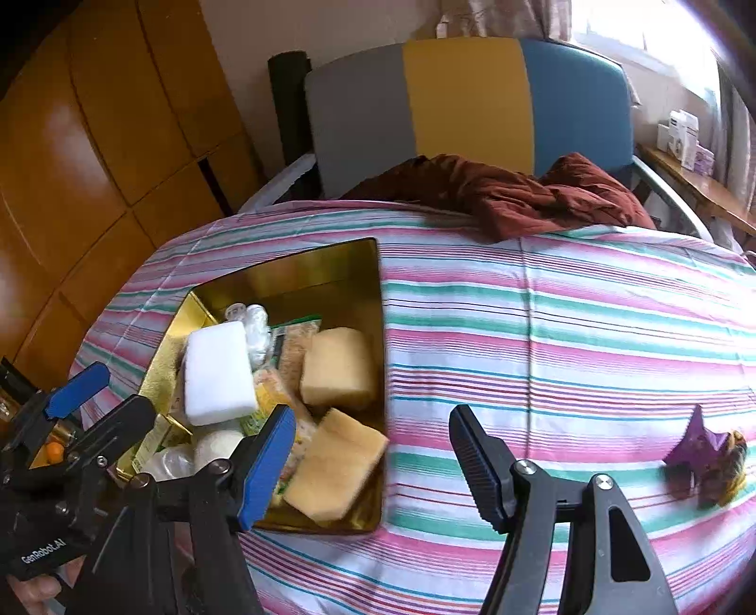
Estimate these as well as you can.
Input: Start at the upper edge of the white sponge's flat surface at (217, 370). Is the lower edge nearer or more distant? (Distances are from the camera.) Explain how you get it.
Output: Normal (right, down, forward): (0.10, -0.75, -0.65)
Result: Nearer.
